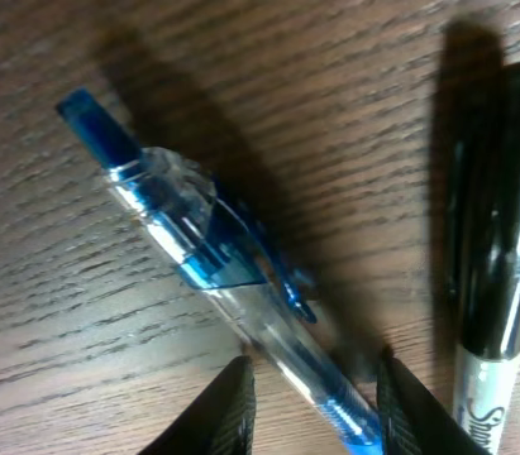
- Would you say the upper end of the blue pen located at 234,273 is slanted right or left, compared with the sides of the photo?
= Left.
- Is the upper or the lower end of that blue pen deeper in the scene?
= Lower.
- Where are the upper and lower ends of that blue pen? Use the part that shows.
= 82,87 and 382,452
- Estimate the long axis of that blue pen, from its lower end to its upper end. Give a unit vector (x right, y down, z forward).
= x=-0.50, y=-0.72, z=-0.48
